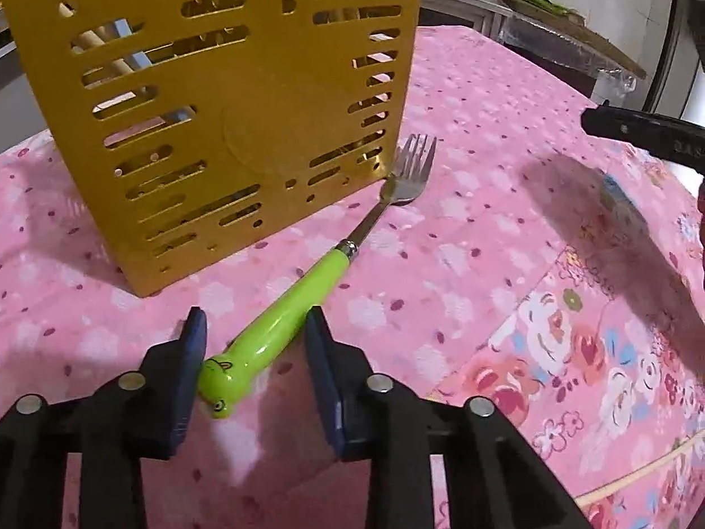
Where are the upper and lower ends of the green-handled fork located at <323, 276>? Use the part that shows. <436, 139> and <200, 403>
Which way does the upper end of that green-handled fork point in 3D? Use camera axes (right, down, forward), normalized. (0.49, -0.59, 0.64)
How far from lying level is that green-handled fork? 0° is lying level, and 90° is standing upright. 5 degrees
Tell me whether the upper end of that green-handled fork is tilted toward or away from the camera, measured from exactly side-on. away from the camera
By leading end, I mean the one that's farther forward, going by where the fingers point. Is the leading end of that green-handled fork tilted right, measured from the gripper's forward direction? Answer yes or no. yes
